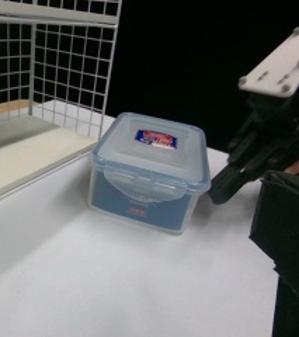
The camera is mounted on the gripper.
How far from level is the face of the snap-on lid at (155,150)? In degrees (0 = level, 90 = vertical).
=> 2°
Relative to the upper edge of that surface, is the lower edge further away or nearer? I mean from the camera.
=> nearer
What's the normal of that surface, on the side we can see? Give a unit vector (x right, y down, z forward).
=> [0.21, -0.86, -0.46]
